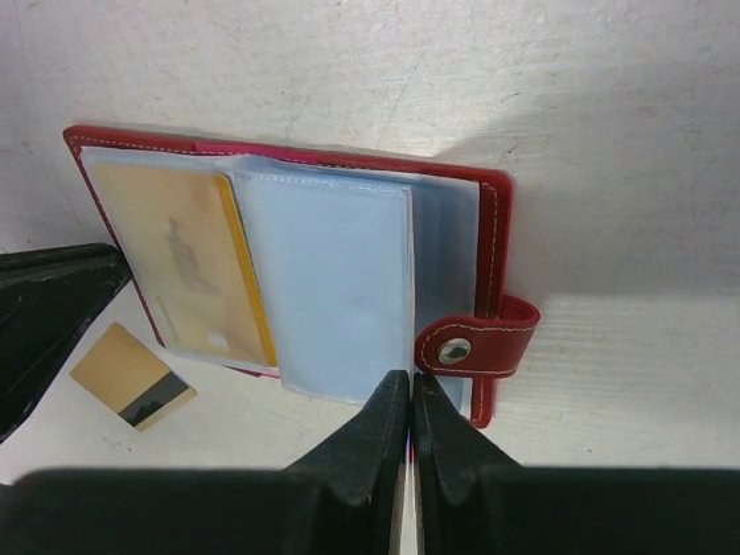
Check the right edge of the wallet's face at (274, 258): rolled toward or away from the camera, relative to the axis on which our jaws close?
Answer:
toward
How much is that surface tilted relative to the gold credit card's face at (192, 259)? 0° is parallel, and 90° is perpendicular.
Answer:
1°
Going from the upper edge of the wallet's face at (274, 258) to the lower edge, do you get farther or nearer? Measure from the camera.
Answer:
farther
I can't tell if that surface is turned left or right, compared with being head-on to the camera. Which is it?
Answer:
left
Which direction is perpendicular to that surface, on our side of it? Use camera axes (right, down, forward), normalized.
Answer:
x=-0.40, y=0.53, z=-0.74
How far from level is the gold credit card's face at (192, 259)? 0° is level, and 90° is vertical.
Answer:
1°
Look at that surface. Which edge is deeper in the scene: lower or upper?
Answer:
lower
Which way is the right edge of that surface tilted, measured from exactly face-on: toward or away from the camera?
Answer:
toward
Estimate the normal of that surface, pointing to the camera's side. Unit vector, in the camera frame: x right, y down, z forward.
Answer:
x=-0.38, y=0.55, z=-0.75
